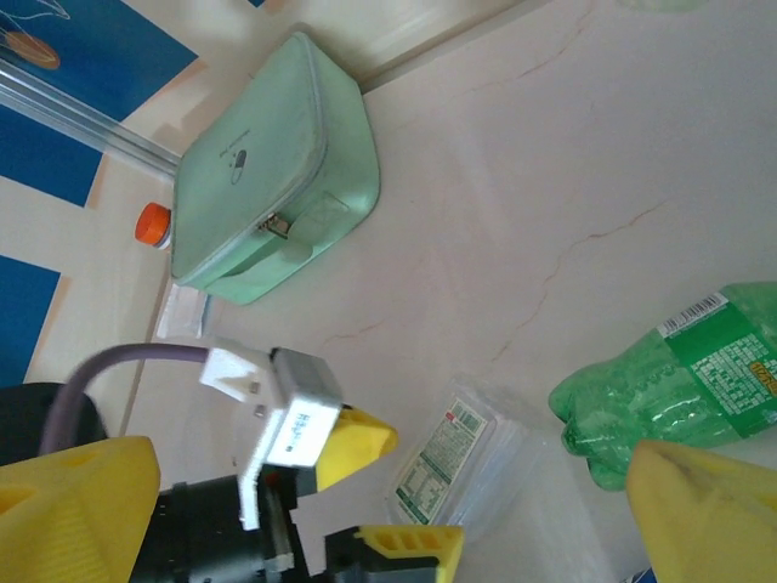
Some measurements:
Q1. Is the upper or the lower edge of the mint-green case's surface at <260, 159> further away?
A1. upper

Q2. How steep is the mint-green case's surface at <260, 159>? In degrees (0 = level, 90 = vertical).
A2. 1°

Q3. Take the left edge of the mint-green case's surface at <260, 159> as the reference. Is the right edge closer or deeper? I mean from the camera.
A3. closer

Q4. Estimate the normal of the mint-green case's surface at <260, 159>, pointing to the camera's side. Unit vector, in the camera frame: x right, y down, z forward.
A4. x=-0.64, y=-0.30, z=-0.71

